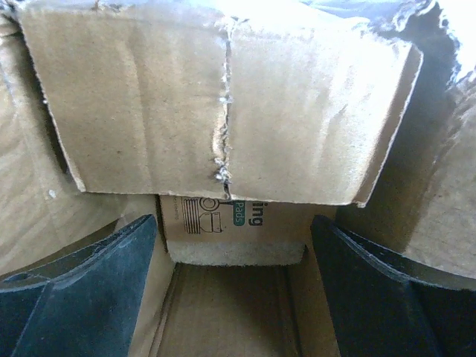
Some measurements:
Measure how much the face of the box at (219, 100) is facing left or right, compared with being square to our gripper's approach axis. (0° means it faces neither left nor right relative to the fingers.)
0 degrees.
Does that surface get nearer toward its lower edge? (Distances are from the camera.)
No.
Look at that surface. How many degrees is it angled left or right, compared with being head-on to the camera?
Left by 3 degrees.
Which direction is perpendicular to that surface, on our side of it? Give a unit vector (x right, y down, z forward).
[0.00, 0.57, -0.82]
